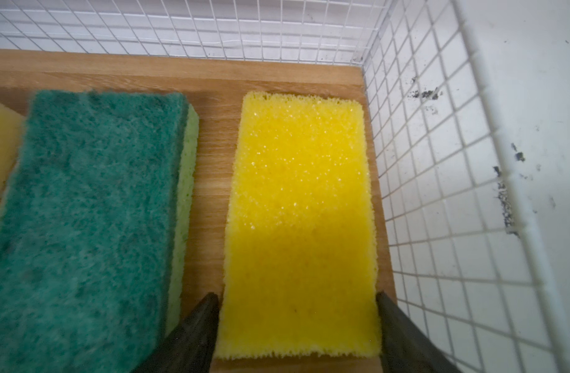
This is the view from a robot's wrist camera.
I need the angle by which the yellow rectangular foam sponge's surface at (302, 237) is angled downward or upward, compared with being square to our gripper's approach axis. 45 degrees up
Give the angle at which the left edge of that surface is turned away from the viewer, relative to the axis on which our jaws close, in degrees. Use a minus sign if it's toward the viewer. -6
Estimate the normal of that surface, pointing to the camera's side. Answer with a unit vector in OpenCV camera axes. x=0.06, y=-0.29, z=-0.95
